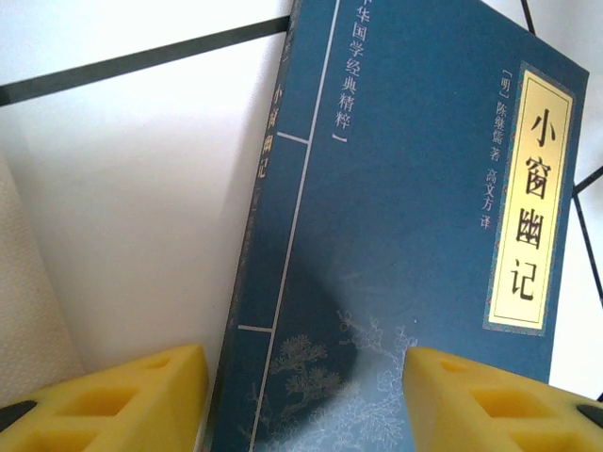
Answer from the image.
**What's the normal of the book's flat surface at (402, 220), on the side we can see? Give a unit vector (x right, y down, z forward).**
x=0.42, y=-0.01, z=-0.91

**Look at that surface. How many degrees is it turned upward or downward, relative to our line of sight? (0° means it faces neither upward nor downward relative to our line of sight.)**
1° upward.

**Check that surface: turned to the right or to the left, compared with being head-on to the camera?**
To the right.

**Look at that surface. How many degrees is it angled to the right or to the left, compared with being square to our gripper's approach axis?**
28° to the right.

